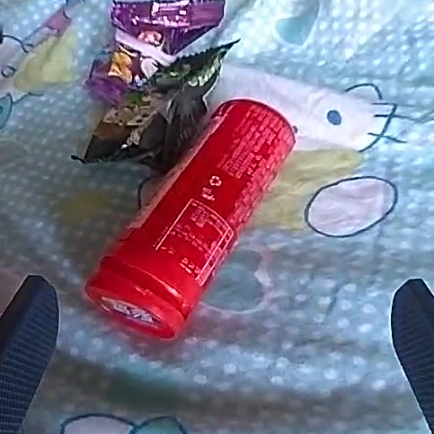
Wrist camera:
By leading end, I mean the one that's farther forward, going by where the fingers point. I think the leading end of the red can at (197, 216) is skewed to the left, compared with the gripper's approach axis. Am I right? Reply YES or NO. NO
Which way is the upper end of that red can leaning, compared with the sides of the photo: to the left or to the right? right
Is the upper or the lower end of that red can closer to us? lower
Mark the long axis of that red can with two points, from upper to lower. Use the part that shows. (267, 105) and (126, 327)
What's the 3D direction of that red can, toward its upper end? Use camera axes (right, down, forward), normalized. [0.46, -0.76, 0.46]
